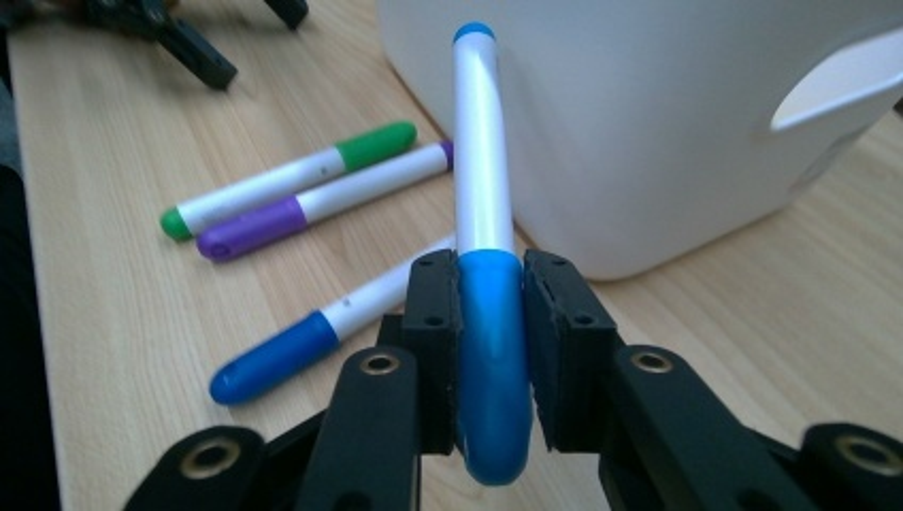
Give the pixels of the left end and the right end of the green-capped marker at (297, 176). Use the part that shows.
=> (161, 226) and (417, 133)
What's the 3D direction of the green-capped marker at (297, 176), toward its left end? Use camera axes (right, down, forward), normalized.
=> x=-0.84, y=0.41, z=-0.37
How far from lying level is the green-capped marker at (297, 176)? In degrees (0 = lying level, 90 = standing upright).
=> 0 degrees
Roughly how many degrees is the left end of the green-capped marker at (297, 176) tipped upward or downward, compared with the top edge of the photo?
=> down by 20 degrees
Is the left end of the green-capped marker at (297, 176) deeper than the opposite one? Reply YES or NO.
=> NO
